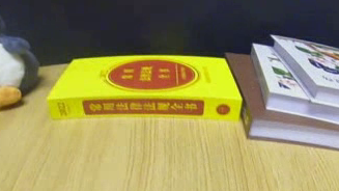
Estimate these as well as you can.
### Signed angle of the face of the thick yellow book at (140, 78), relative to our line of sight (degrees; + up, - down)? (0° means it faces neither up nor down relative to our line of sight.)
65

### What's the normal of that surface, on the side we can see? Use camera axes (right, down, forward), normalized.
x=0.01, y=-0.88, z=-0.48

